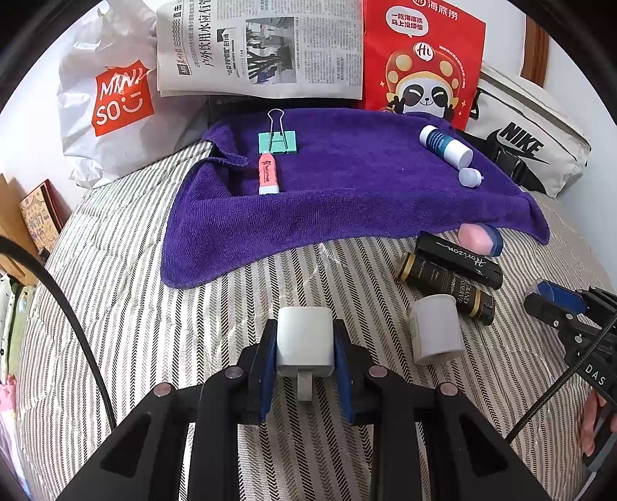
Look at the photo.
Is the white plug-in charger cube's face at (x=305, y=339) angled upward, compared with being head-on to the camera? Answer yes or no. Yes
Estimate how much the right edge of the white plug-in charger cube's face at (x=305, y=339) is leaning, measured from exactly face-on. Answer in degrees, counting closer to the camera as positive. -1
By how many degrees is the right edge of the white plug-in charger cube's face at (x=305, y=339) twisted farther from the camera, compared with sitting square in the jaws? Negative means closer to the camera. 0
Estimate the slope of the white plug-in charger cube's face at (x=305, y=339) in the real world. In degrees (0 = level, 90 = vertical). 6°
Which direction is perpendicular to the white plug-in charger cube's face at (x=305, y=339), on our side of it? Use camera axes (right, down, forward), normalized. x=0.03, y=-0.57, z=-0.82
